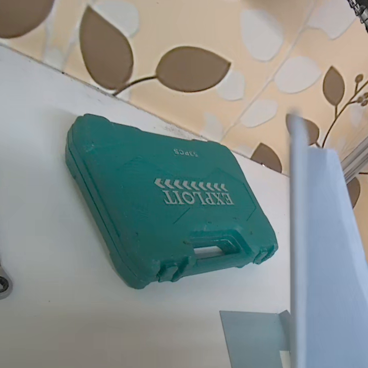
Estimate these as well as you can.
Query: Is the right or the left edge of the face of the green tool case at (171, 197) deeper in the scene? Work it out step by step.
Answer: Normal (right, down, forward): x=0.49, y=-0.63, z=-0.61
Result: The right edge.
